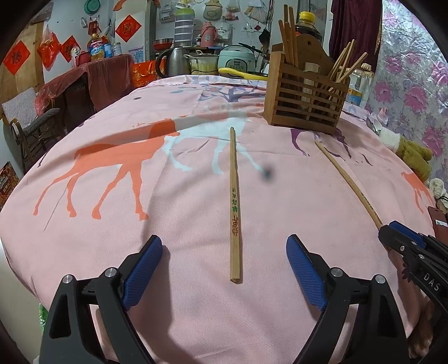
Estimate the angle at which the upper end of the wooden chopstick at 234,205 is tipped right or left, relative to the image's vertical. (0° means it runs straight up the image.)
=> 1 deg left.
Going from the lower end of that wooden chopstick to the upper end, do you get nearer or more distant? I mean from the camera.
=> More distant.
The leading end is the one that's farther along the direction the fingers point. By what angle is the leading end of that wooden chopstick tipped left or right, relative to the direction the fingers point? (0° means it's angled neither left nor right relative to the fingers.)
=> 2 deg right.
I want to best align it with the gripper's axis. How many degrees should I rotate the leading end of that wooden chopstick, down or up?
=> Turn it 29 deg down.
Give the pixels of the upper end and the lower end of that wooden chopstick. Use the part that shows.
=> 232,127 and 236,282
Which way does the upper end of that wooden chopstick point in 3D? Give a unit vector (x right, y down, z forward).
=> x=0.02, y=-0.67, z=0.74
